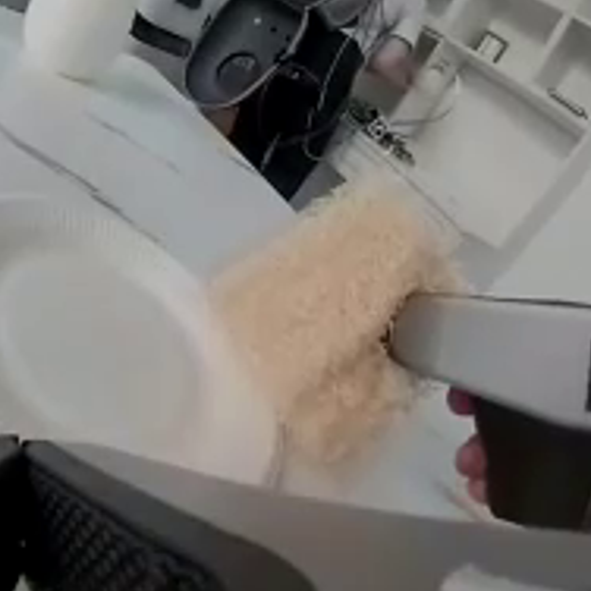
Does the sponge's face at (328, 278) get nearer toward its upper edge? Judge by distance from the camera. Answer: no
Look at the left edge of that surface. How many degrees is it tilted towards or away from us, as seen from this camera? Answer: away from us by 5 deg
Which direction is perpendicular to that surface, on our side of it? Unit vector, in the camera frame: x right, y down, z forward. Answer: (-0.14, -0.17, -0.98)
